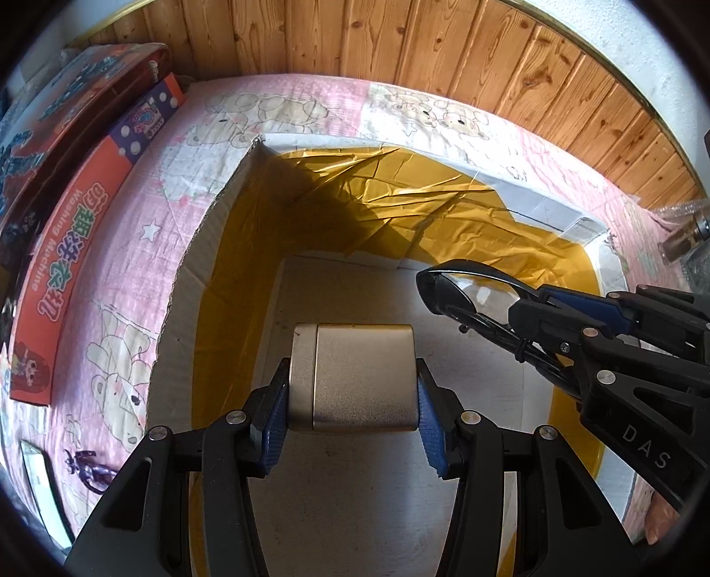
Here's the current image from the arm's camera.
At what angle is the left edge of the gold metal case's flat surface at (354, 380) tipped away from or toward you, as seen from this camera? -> Toward me by 4 degrees.
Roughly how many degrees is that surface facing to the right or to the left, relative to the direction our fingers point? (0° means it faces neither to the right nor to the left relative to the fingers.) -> To the right by 3 degrees.
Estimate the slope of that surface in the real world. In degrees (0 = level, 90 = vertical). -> 8 degrees.
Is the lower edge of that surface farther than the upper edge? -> Nope.
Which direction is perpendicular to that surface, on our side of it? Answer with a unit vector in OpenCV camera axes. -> x=0.06, y=-0.49, z=-0.87
